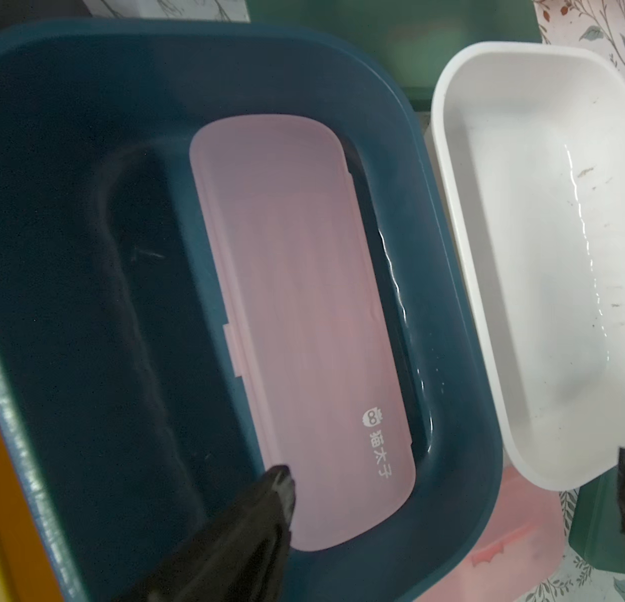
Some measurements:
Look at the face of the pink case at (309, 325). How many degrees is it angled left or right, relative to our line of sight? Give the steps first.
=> Normal (right, down, forward): x=-0.01, y=-0.05, z=-1.00
Result: 1° left
